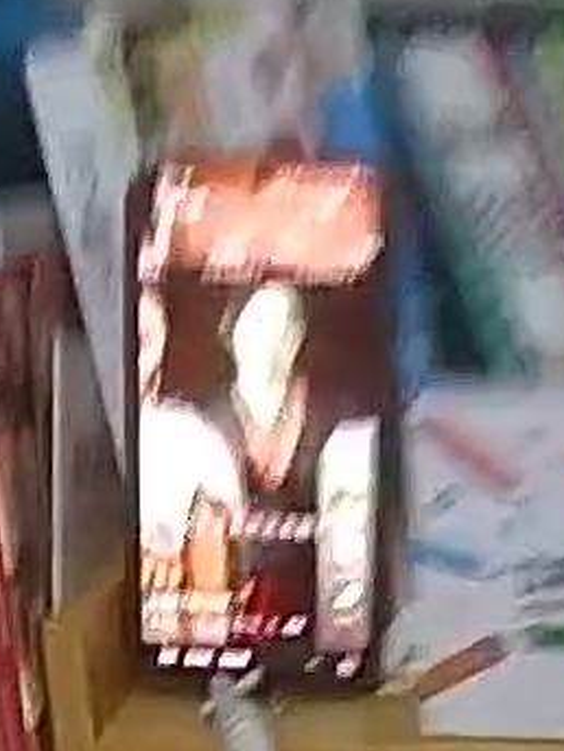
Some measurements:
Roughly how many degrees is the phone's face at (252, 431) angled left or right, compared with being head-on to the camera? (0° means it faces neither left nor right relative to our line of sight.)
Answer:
7° left
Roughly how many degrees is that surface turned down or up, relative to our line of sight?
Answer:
2° up
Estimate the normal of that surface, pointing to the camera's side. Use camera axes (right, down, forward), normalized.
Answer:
(-0.10, -0.07, -0.99)
